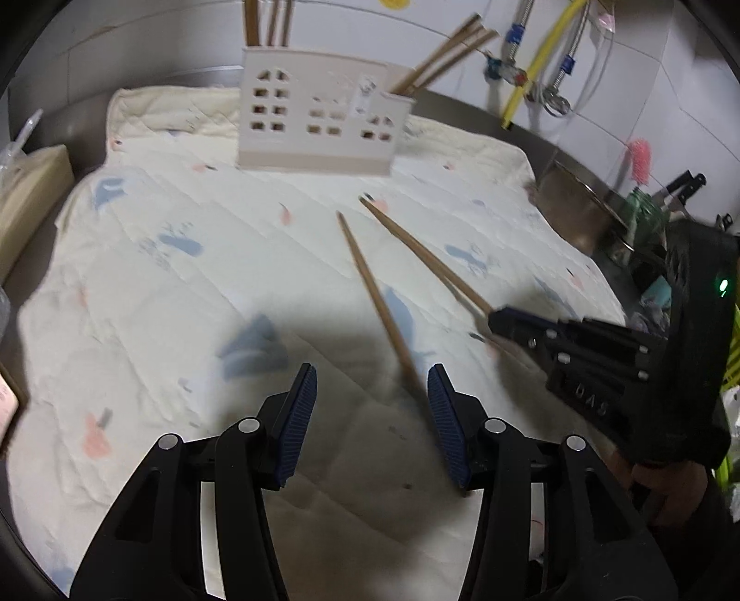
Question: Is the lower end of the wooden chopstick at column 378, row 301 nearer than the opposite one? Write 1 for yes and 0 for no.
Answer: 1

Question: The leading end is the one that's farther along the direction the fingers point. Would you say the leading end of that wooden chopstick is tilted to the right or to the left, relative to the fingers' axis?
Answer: left

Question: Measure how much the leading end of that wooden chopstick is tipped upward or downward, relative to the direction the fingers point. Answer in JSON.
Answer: {"direction": "up", "degrees": 38}

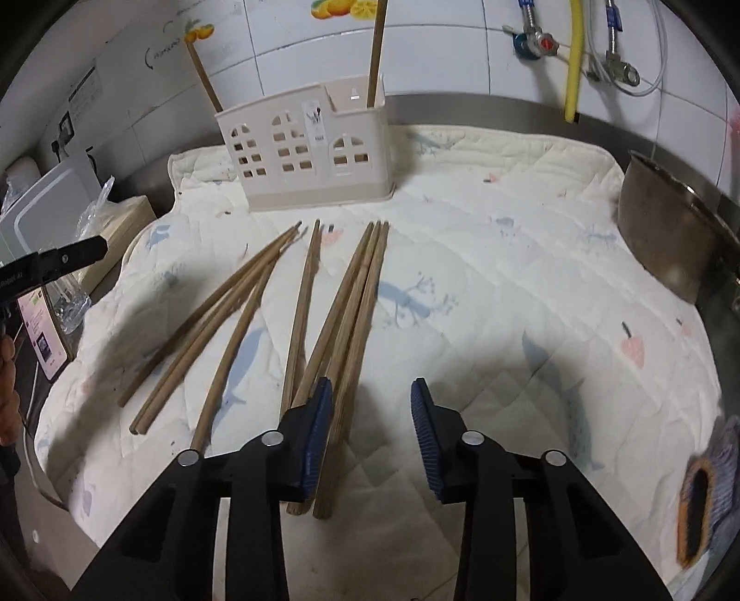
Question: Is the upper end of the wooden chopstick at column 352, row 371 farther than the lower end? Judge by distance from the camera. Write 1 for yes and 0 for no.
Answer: 1

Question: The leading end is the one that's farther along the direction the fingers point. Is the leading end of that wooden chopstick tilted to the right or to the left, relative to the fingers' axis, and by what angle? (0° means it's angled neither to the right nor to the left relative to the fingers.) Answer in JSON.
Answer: {"direction": "right", "degrees": 12}

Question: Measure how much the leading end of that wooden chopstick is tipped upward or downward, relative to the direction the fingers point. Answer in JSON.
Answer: {"direction": "up", "degrees": 36}

